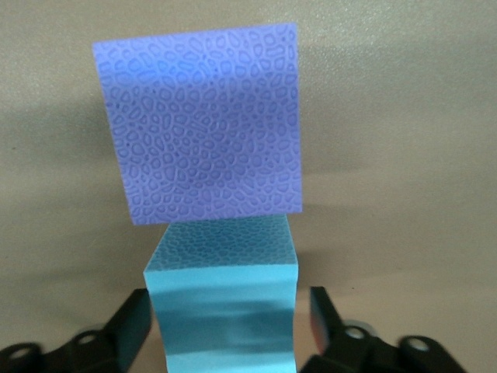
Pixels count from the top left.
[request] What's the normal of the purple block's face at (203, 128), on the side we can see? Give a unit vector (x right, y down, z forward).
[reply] x=-0.02, y=0.36, z=-0.93
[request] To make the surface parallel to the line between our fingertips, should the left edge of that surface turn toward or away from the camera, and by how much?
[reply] Turn it toward the camera by 2°.
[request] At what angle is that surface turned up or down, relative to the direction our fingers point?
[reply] Down by 15°.
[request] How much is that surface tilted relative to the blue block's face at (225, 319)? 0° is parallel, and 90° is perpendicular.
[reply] 2°.
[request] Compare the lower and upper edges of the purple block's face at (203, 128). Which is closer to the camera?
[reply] Upper.
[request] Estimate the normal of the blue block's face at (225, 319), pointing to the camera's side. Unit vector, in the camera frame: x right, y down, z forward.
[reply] x=-0.02, y=0.32, z=-0.95
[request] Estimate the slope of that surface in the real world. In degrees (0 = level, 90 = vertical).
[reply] 1°.
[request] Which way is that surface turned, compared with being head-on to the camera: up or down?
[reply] Down.
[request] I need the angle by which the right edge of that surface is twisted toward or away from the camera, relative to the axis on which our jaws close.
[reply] Toward by 1°.
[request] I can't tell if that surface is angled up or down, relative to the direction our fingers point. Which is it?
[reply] Down.
